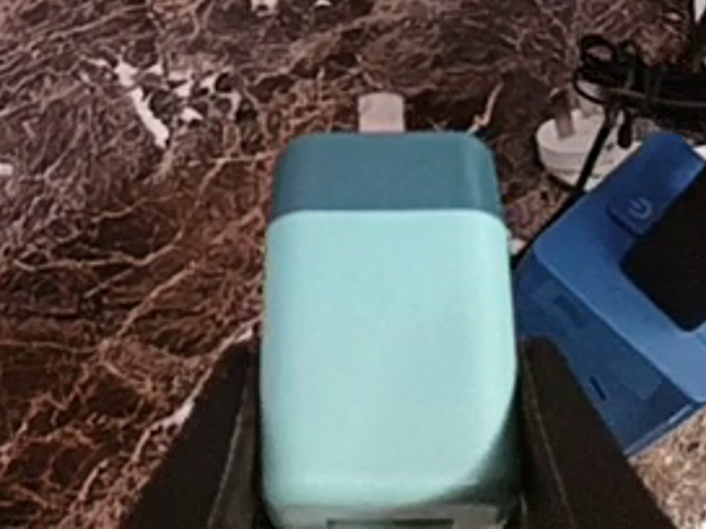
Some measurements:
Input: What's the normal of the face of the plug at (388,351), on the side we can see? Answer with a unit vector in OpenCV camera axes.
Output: (-0.02, -0.43, -0.90)
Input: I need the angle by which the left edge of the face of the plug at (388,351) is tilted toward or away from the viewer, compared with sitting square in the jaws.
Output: Toward by 1°.
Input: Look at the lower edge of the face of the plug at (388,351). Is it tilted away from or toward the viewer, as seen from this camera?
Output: Toward.
